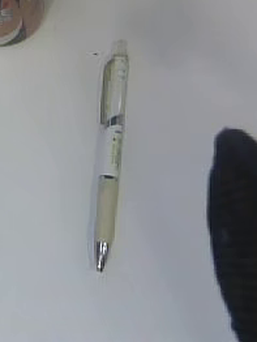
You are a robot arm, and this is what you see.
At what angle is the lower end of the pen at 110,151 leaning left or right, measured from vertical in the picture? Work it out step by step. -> Ends: lower 102,272; upper 117,40
Result: 4 degrees left
